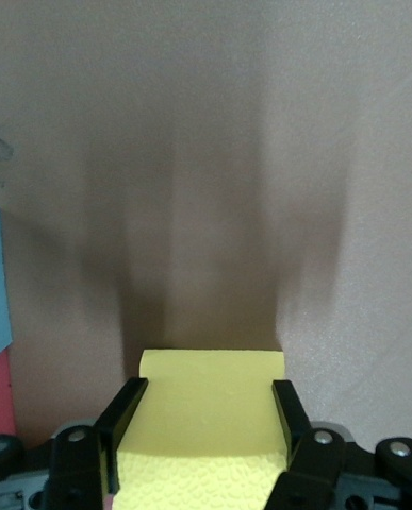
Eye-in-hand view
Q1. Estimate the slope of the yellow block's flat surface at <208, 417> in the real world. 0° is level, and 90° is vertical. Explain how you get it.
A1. Normal (right, down, forward): [0.00, -0.93, -0.36]
Up: [-0.10, 0.28, -0.95]
Result: 86 deg

